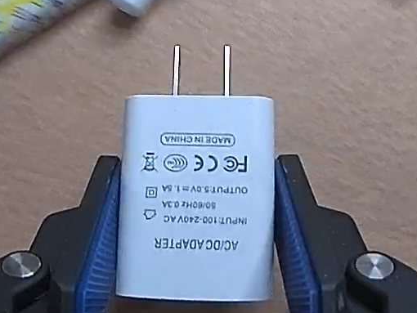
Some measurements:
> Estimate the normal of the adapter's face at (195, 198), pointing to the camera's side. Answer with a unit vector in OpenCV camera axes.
[-0.03, -0.12, -0.99]
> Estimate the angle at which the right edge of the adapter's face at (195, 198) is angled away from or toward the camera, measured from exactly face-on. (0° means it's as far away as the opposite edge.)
3 deg toward
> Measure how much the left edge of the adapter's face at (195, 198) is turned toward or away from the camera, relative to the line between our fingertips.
3 deg away
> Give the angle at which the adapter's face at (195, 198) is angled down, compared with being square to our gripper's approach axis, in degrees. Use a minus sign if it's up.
-35
